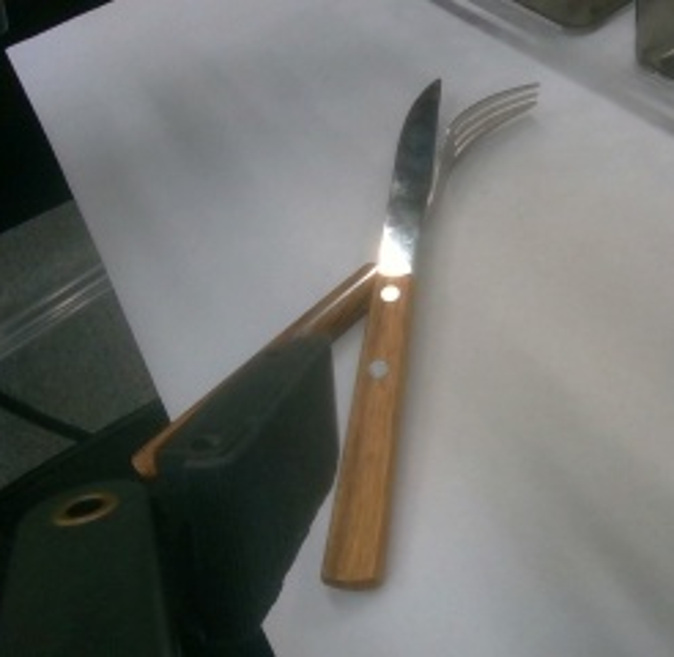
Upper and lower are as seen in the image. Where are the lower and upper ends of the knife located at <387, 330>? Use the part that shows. <348, 588> and <426, 77>
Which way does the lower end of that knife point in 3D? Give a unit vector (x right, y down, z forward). (-0.17, 0.85, -0.50)
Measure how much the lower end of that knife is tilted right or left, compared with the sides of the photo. left by 9°
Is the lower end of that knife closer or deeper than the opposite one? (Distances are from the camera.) closer
